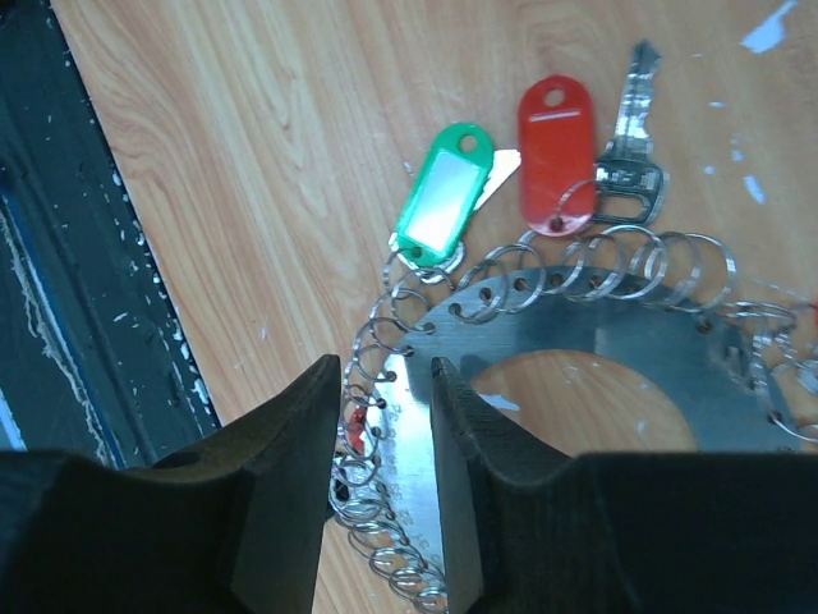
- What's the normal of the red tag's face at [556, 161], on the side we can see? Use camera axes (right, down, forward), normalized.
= x=-0.30, y=0.04, z=-0.95
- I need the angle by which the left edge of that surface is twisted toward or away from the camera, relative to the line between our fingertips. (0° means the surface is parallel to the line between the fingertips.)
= 18° away from the camera
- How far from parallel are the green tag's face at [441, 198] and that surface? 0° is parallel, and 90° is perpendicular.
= 4°
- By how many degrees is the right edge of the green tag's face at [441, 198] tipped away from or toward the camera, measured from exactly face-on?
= 13° toward the camera
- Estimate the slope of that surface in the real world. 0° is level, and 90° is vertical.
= 3°
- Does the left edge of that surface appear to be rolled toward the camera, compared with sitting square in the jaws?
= No
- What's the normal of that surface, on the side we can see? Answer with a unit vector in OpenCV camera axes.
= x=-0.29, y=0.11, z=-0.95
